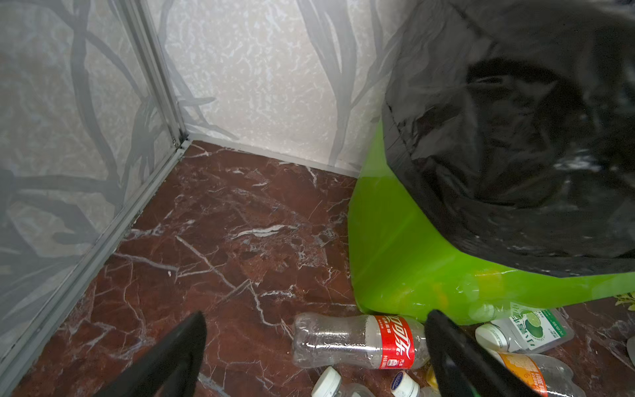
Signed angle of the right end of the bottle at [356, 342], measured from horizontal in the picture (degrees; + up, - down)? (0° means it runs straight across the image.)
-2
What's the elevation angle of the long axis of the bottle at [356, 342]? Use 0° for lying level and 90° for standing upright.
5 deg
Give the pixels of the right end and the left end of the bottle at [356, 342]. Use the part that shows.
[426, 345] and [293, 339]
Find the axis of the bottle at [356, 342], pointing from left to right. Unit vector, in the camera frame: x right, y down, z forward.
x=1.00, y=0.07, z=0.05
